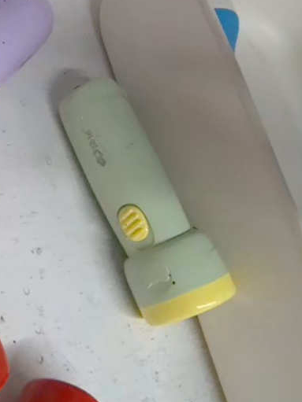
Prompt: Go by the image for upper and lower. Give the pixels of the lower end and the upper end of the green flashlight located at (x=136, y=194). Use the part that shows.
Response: (x=197, y=315) and (x=81, y=85)

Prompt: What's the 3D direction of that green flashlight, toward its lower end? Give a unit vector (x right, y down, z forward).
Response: (0.44, 0.89, -0.08)

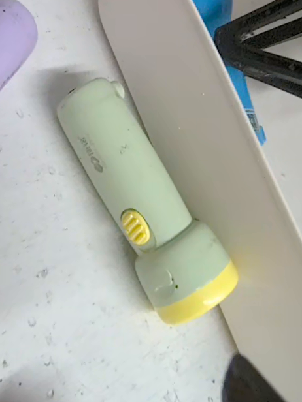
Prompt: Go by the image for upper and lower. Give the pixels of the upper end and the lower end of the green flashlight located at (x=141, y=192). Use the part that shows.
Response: (x=80, y=86) and (x=209, y=310)

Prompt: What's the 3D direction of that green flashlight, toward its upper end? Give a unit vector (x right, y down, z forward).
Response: (-0.51, -0.86, -0.01)

